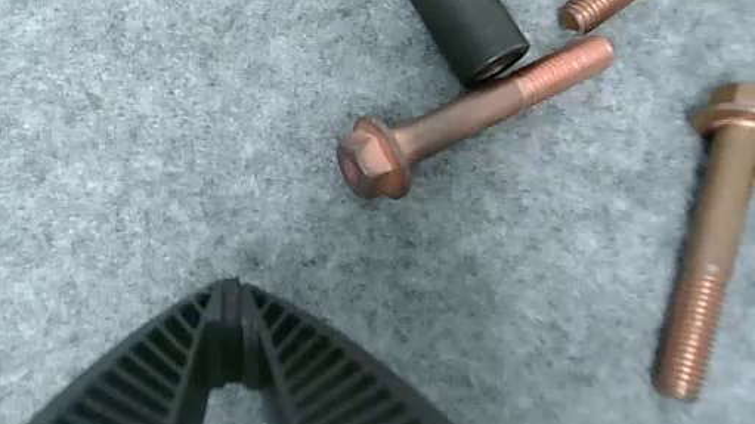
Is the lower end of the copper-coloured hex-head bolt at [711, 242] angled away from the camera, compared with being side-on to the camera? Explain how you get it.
Ends: lower [677, 398]; upper [746, 83]
Axis, upper to lower (right, down, forward): x=-0.30, y=0.93, z=-0.20
Result: No.

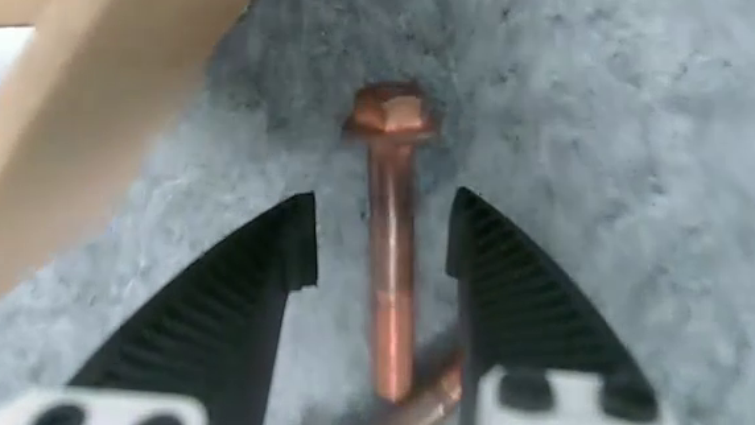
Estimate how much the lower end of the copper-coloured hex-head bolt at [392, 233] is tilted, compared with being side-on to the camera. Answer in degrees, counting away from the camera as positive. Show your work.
Ends: lower [391, 401]; upper [392, 83]
Axis, upper to lower (right, down, forward): x=0.00, y=0.90, z=0.43
Result: 29

